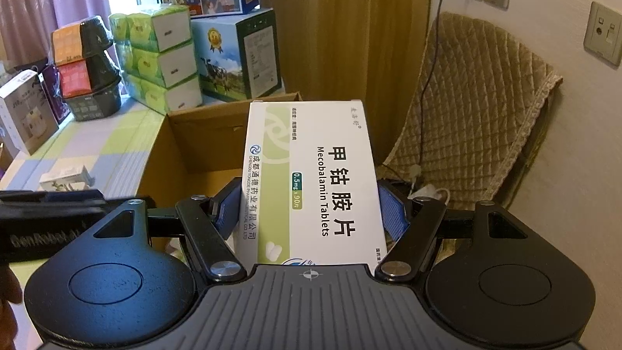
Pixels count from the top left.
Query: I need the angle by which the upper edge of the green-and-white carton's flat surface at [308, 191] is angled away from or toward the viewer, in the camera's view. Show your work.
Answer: Normal (right, down, forward): (0.04, -0.48, -0.88)
Result: 25° away
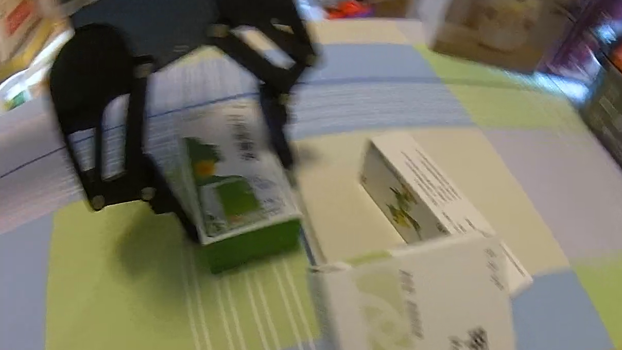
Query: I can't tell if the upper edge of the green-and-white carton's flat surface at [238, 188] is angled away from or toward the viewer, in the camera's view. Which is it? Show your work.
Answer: Normal (right, down, forward): (0.05, -0.70, -0.72)
Result: Away
